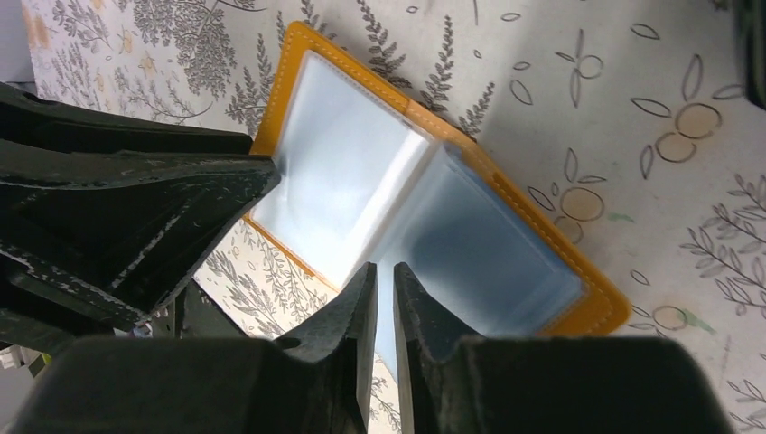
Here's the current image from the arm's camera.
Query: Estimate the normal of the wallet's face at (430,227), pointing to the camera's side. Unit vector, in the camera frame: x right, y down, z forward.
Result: [-0.60, 0.25, -0.76]
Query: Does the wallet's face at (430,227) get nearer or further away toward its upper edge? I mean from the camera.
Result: Nearer
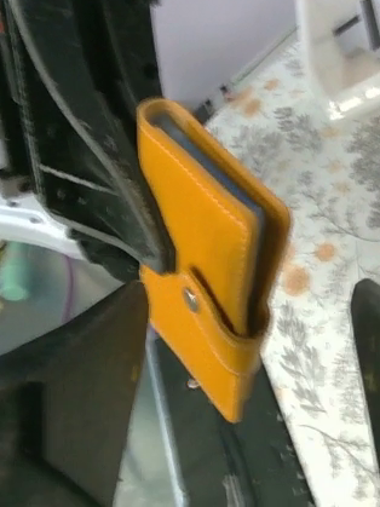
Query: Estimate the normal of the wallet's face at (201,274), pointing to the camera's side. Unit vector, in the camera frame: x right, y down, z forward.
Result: [-0.86, 0.31, -0.40]
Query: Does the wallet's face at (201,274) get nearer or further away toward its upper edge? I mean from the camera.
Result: Nearer
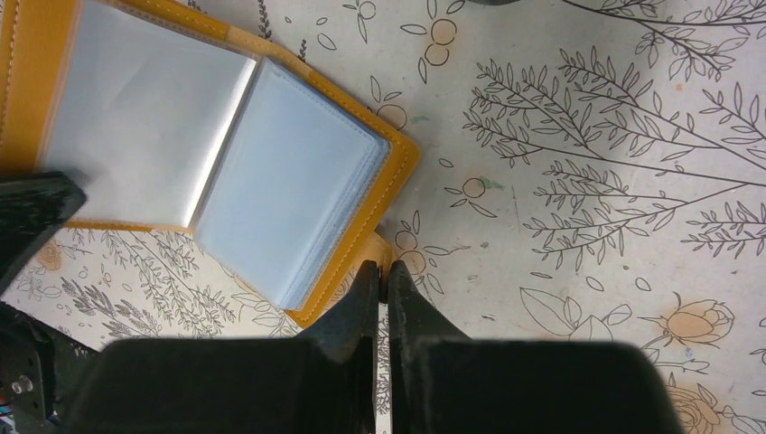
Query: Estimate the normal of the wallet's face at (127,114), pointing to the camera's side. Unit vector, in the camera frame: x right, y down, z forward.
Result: [0.52, 0.63, -0.57]
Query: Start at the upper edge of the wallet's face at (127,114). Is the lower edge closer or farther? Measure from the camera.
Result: Farther
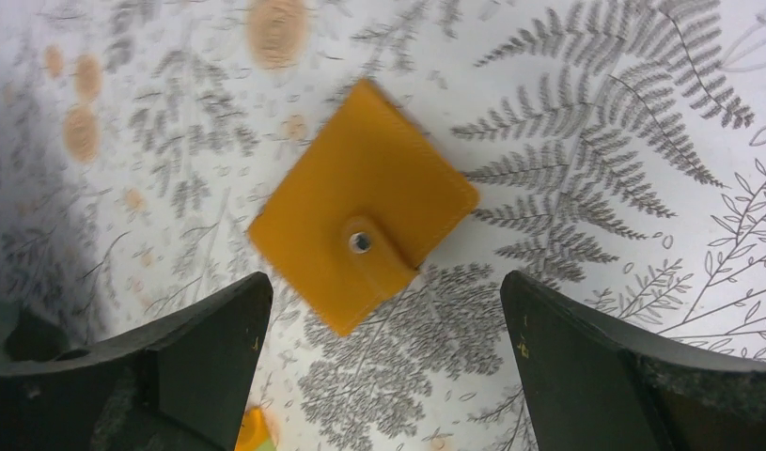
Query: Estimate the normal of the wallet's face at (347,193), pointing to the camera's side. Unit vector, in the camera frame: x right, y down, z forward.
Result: [-0.39, 0.15, -0.91]
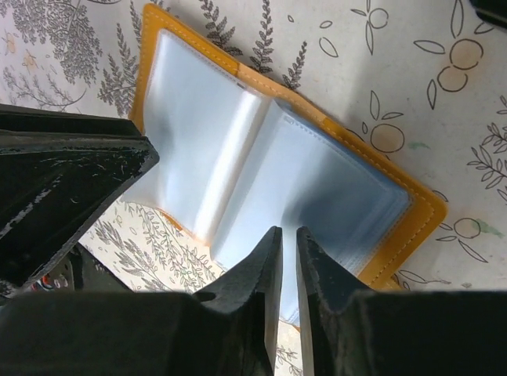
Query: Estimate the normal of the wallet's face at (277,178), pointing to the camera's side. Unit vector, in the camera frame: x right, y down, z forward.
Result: [-0.58, 0.31, -0.75]
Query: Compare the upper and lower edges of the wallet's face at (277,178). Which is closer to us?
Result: The upper edge
